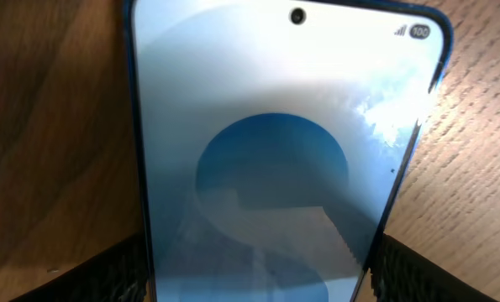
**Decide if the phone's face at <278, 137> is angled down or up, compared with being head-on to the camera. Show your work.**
Normal (right, down, forward): [0.04, 0.39, -0.92]
Result: down

